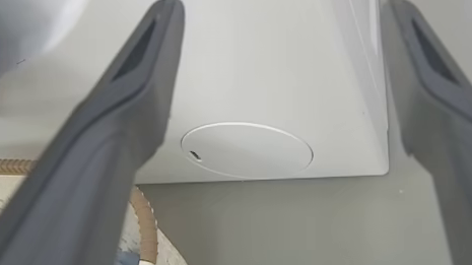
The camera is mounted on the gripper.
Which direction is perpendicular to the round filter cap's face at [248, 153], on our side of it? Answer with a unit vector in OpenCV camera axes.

[-0.13, 0.90, -0.42]

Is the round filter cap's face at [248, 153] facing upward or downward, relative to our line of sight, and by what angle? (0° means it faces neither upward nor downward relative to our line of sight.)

67° downward.

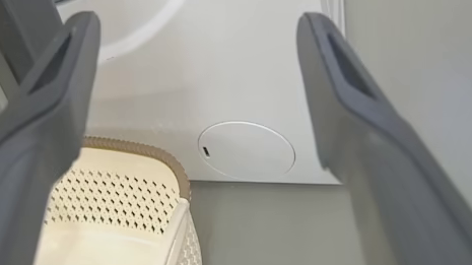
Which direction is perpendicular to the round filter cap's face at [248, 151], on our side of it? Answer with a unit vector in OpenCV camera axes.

[-0.13, 0.77, -0.62]

